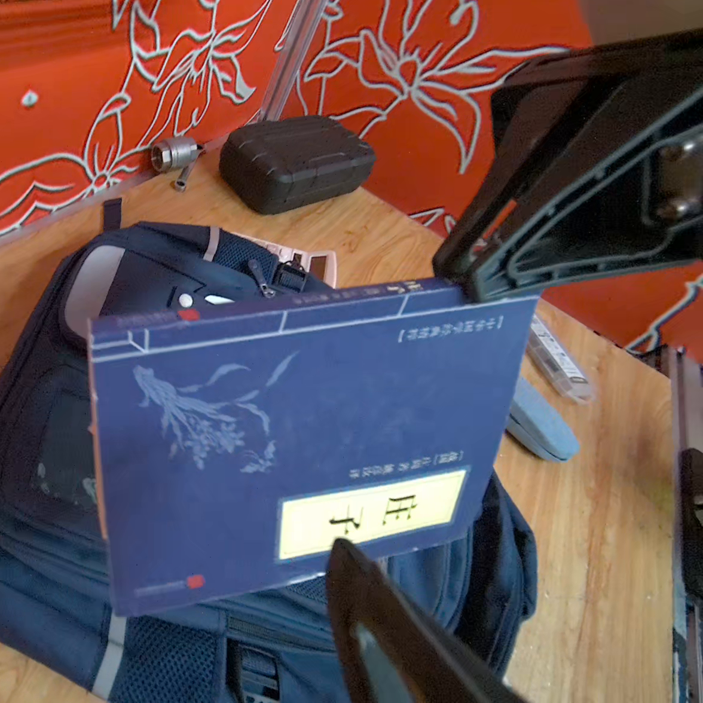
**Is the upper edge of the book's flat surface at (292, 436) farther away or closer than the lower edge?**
Closer.

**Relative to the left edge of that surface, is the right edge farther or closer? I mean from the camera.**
Farther.

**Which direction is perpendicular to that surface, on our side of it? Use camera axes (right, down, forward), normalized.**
[0.54, 0.39, -0.75]

